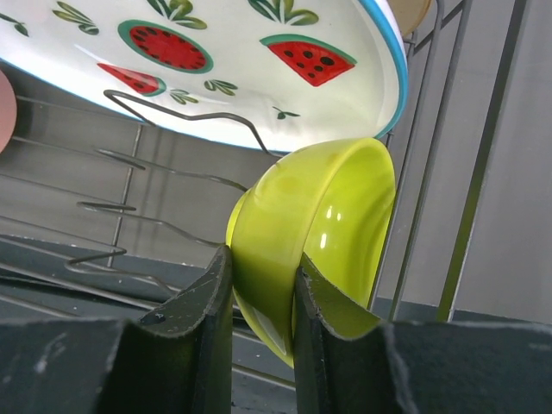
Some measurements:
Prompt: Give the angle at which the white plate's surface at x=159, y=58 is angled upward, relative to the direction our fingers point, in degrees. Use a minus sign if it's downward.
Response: -33

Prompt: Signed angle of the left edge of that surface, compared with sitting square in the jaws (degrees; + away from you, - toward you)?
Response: 6

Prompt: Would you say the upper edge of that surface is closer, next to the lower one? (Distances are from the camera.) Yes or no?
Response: Yes.

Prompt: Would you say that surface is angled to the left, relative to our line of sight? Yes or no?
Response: Yes.

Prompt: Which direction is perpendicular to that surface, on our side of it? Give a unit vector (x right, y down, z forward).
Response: x=-0.12, y=0.99, z=-0.12

